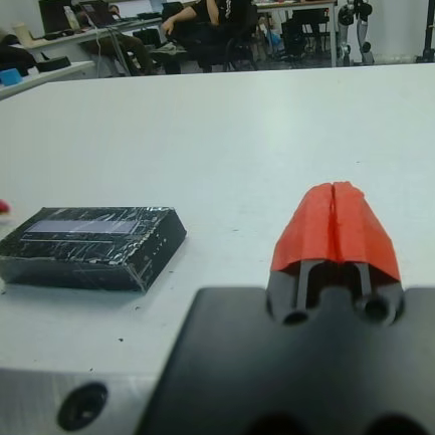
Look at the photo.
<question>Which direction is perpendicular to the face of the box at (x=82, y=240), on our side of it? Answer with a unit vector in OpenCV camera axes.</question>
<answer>[-0.29, -0.80, -0.53]</answer>
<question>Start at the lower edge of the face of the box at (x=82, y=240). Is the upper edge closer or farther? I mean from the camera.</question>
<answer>Farther.</answer>
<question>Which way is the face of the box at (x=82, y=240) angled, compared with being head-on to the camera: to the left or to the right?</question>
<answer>Left.</answer>
